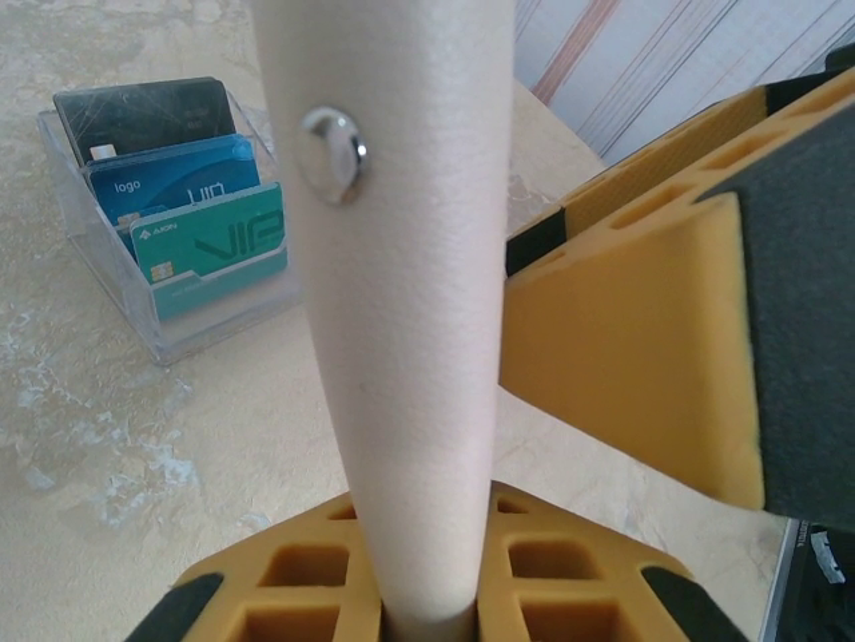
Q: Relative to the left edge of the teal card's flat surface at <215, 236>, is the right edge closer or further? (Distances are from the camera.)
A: Further
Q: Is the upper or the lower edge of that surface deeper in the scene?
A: Lower
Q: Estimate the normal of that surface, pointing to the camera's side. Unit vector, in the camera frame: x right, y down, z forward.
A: (0.77, 0.39, -0.50)
